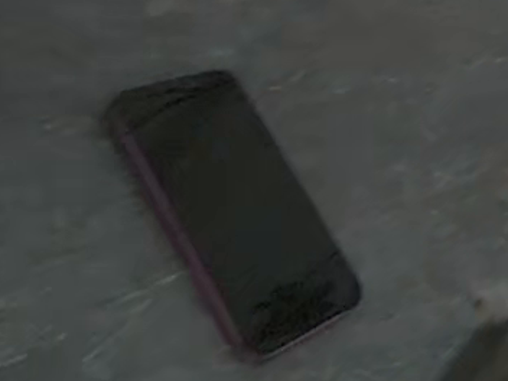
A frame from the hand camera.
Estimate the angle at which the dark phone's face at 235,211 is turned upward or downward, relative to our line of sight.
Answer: 37° up
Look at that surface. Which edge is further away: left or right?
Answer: Right
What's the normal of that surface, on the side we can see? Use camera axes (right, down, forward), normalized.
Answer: [0.43, -0.55, -0.71]
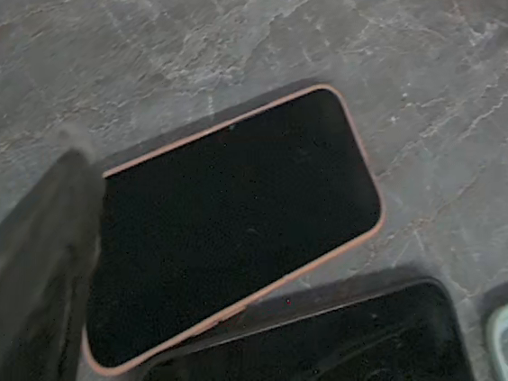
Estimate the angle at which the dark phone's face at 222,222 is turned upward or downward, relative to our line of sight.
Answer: 8° up
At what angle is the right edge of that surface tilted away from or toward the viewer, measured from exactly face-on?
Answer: 4° away
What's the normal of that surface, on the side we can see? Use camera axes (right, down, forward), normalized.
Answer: [0.11, -0.18, -0.98]
